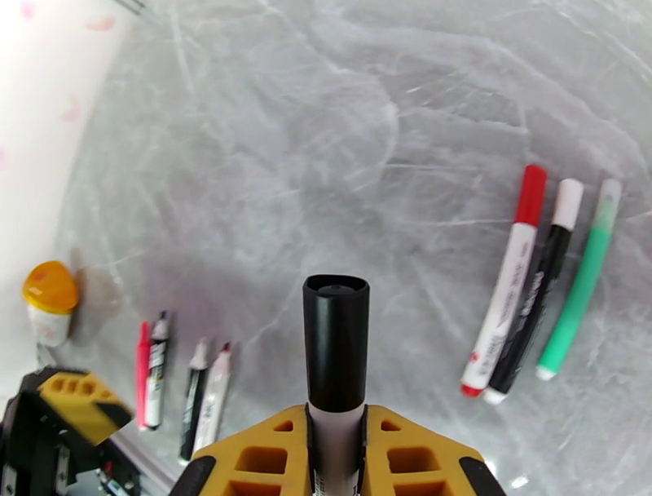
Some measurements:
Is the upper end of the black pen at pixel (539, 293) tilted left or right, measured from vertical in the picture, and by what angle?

Right by 22 degrees

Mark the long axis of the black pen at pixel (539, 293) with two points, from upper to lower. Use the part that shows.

(575, 180) and (487, 401)

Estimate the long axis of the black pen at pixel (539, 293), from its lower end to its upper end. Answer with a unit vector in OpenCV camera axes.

x=0.40, y=-0.92, z=-0.05

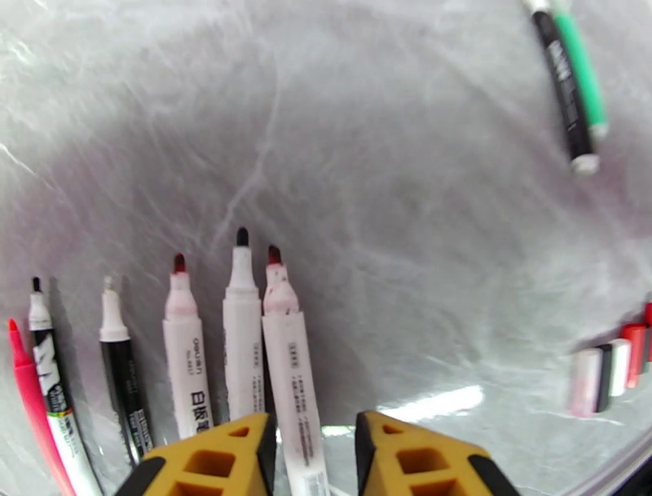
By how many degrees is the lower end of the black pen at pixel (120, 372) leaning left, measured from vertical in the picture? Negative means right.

-11

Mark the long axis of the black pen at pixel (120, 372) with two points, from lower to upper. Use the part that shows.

(144, 465) and (108, 276)

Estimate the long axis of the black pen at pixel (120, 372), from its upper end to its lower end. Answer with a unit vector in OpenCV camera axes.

x=0.12, y=0.99, z=-0.12

